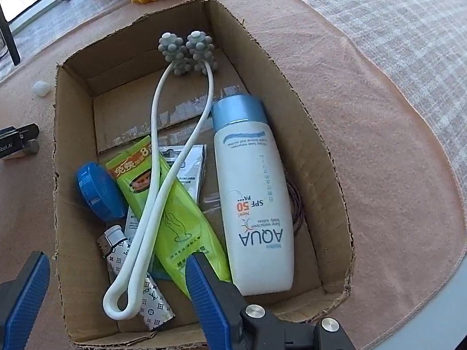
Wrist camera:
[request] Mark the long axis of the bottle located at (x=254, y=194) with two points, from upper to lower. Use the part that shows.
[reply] (x=232, y=95) and (x=262, y=293)
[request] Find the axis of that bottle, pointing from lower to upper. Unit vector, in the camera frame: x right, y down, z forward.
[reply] x=-0.14, y=-0.89, z=0.43
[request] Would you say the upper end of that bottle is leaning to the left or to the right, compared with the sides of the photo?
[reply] left
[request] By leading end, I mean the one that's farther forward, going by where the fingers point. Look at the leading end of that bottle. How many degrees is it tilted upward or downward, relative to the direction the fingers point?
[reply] 51° up
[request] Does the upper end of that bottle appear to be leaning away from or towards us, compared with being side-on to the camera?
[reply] away
